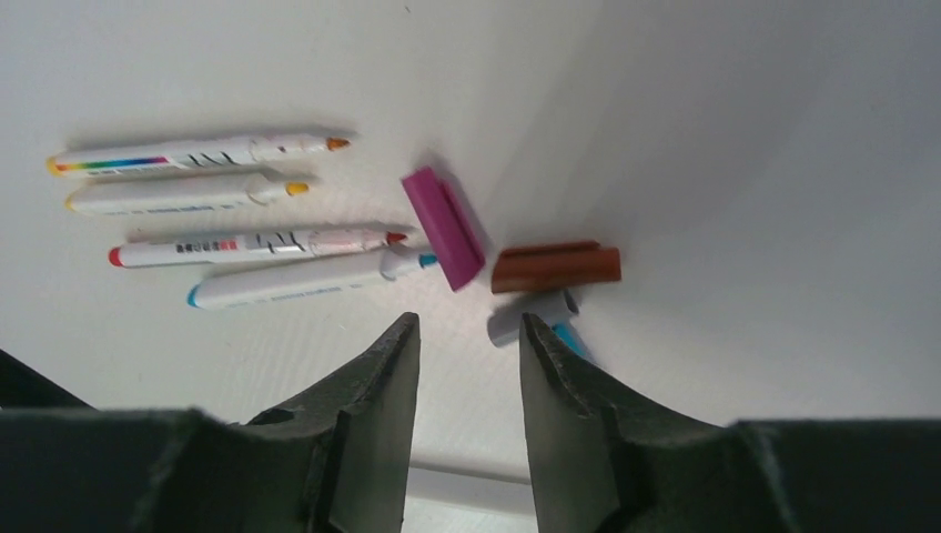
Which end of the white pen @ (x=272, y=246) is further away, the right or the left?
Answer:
left
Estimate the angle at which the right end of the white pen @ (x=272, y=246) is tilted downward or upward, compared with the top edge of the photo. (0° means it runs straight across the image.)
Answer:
4° up
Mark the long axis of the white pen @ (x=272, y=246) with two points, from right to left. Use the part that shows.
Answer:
(x=405, y=237) and (x=108, y=257)
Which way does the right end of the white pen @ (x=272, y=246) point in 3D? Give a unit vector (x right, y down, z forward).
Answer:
[0.96, -0.04, -0.26]
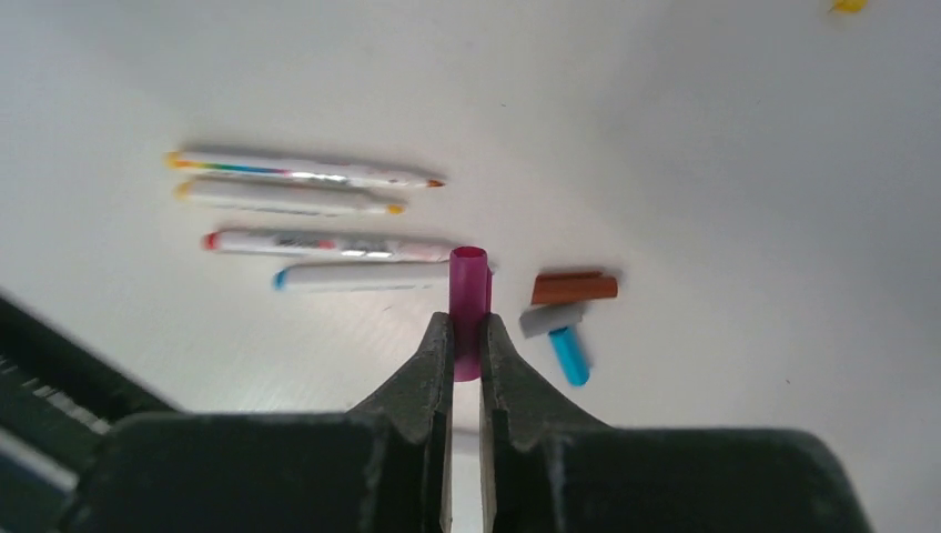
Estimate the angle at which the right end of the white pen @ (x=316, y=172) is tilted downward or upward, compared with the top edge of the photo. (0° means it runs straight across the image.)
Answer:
5° down
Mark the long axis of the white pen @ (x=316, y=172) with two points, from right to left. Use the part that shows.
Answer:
(x=443, y=182) and (x=166, y=160)
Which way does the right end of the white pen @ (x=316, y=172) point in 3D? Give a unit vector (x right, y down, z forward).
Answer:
[1.00, 0.09, -0.04]
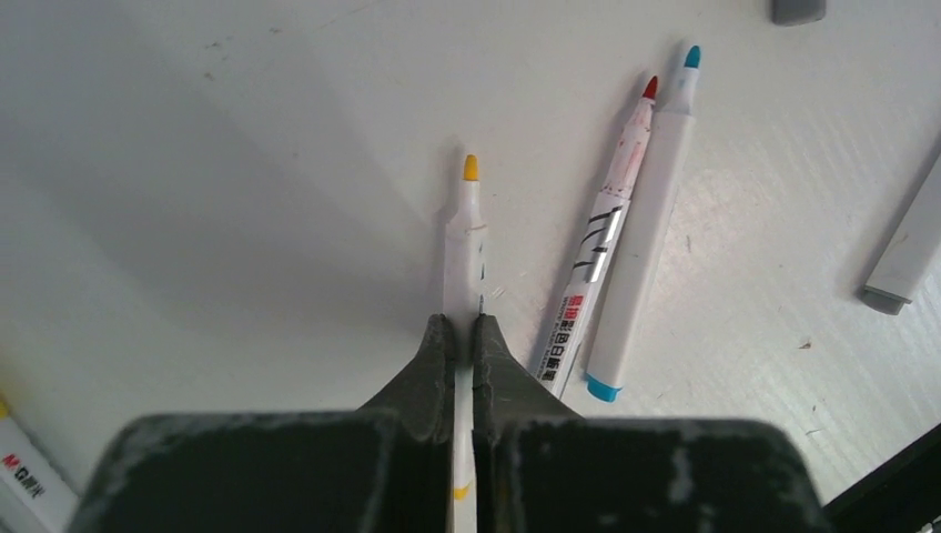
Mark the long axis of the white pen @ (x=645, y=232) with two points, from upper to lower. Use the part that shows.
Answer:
(x=695, y=46) and (x=598, y=398)
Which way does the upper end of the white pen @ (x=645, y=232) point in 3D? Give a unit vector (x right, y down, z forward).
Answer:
[0.19, -0.96, -0.21]
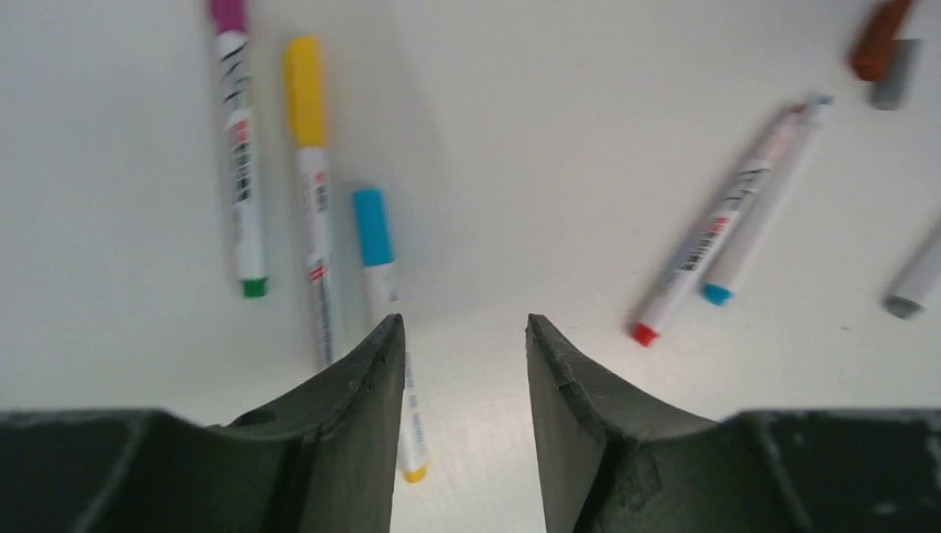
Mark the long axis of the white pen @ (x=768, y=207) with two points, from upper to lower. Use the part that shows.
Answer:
(x=832, y=97) and (x=712, y=302)
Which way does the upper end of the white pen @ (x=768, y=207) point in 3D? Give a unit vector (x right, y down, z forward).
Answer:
[0.52, -0.86, 0.02]
